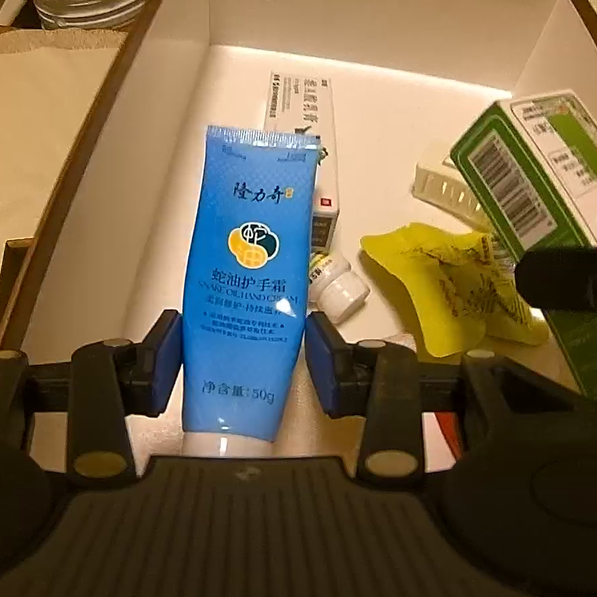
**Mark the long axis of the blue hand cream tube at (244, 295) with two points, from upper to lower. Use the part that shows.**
(259, 130) and (228, 459)

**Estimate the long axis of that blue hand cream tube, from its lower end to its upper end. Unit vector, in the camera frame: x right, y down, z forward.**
[0.05, -0.96, 0.27]

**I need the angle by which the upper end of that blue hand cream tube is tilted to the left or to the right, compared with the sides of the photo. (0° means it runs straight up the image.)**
To the right by 5°

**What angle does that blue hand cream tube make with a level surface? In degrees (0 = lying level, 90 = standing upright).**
7°

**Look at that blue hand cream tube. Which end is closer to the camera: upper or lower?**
The lower end

